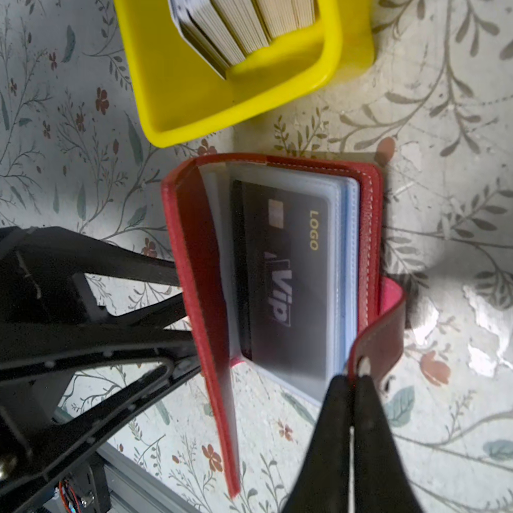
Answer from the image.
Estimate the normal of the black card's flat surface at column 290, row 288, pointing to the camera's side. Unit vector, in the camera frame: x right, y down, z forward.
(-0.68, 0.32, -0.66)
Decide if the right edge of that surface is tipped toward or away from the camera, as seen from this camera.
toward
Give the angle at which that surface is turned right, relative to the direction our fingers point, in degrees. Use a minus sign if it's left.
-30
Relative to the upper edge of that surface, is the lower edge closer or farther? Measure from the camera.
farther
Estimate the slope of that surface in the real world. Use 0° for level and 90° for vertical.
3°
